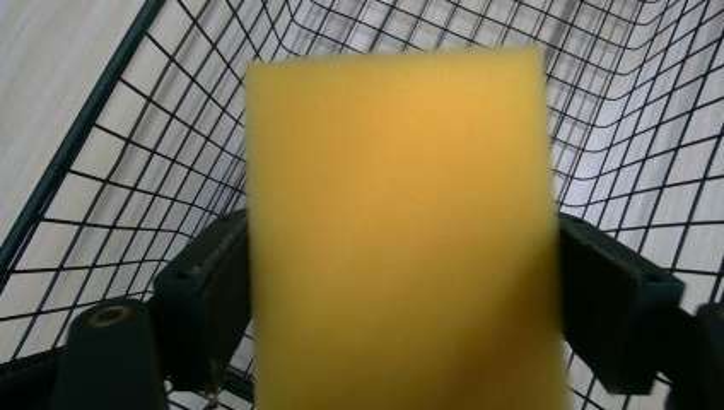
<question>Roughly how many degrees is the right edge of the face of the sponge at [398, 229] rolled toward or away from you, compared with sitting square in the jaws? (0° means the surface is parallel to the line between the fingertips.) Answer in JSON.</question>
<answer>{"direction": "none", "degrees": 0}</answer>
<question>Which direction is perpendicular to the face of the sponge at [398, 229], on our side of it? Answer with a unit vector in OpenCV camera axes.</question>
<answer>(0.01, -0.01, -1.00)</answer>
